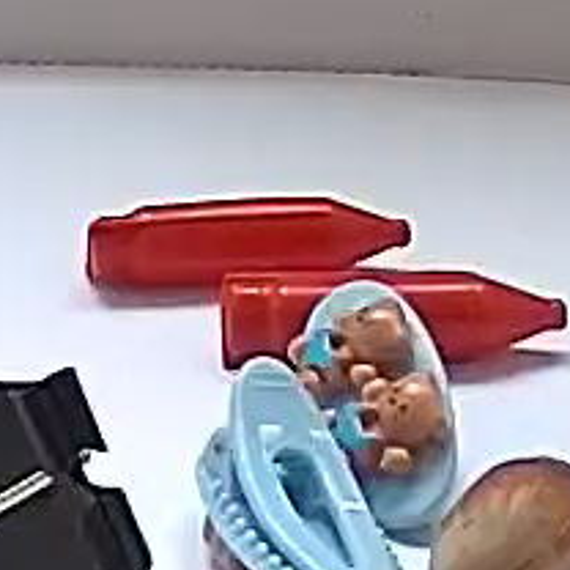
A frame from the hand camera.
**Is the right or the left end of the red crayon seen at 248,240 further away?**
Right

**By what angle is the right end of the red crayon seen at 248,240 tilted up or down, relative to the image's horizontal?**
Up by 5 degrees

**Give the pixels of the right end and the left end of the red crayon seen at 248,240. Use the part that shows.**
409,227 and 86,255

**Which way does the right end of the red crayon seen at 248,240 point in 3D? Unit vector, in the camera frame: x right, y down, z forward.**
(0.98, -0.09, 0.19)

